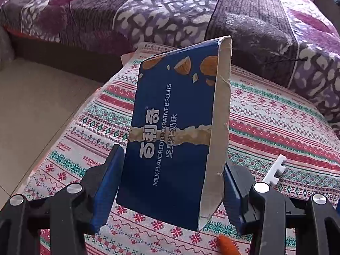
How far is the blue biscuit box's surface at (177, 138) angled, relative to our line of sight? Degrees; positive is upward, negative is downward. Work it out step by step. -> Normal (right, down, forward): (-0.56, -0.18, -0.81)
Result: 9
